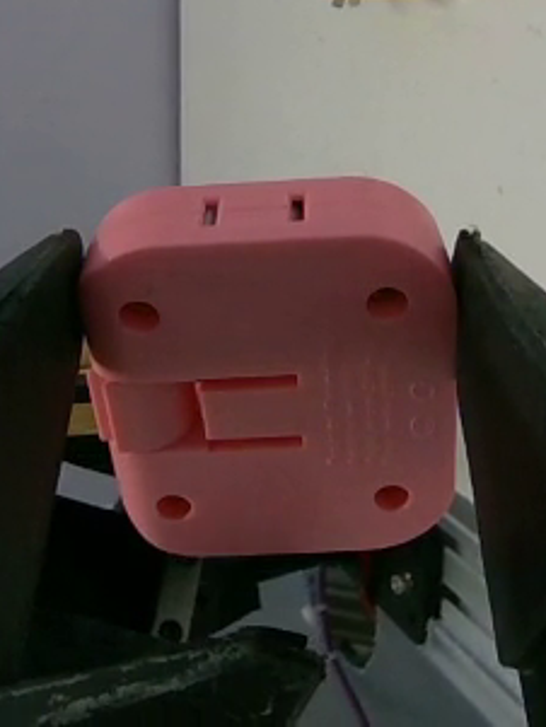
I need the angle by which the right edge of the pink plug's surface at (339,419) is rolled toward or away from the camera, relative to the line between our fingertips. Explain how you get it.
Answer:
Normal (right, down, forward): [-0.03, 0.66, -0.75]
Line between the fingertips: [1.00, 0.01, -0.04]
Result: 0 degrees
